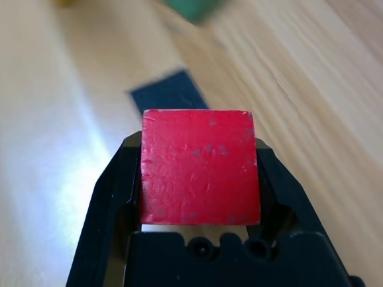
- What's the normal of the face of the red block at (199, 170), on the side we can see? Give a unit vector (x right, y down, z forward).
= x=0.07, y=-0.25, z=-0.97
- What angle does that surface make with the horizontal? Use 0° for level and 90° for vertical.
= 4 deg
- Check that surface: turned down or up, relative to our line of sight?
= Up
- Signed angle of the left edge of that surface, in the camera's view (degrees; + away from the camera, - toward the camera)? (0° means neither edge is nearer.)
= -6
